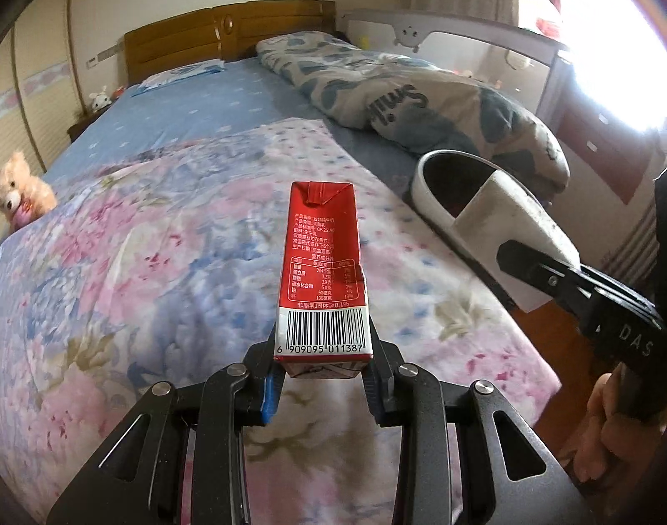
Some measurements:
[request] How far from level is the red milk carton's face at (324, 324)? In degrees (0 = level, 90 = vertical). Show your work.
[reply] Normal (right, down, forward): [0.08, -0.56, -0.82]
Up: [0.05, -0.62, -0.78]
Result: 4°
